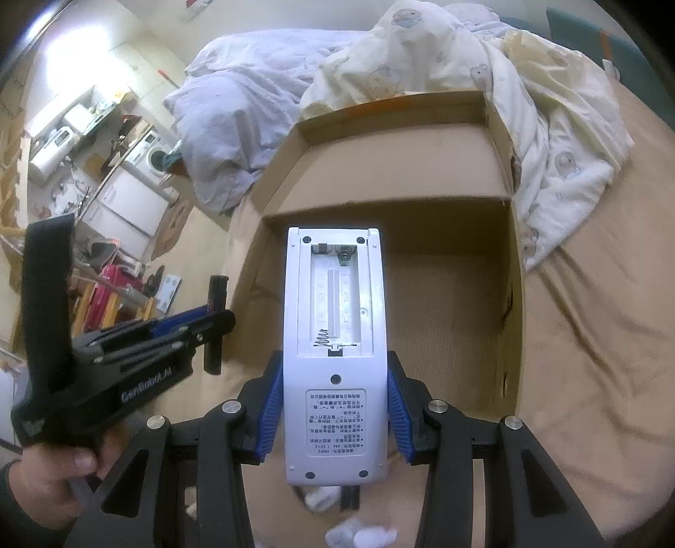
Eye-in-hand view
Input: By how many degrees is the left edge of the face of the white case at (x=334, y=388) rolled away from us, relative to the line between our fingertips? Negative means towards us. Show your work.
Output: Normal (right, down, forward): (0.02, -0.31, -0.95)
Line between the fingertips: (1.00, 0.00, 0.01)
Result: 0
